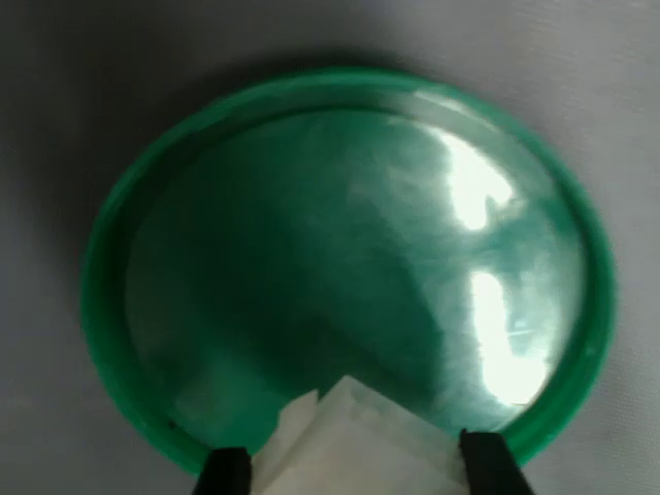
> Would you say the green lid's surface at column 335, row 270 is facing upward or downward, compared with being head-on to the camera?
Down.
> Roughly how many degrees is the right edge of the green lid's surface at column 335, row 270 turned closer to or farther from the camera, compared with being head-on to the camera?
2 degrees closer.
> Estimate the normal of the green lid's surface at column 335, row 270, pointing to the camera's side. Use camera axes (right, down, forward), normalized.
[-0.04, 0.42, -0.91]
